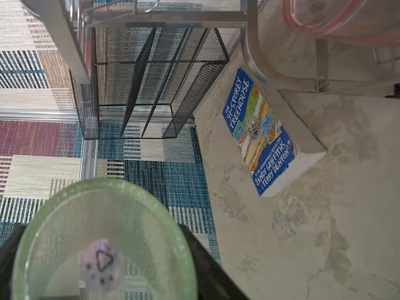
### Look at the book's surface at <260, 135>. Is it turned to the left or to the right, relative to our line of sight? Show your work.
Normal (right, down, forward): (-0.95, 0.05, -0.31)
Result: to the left

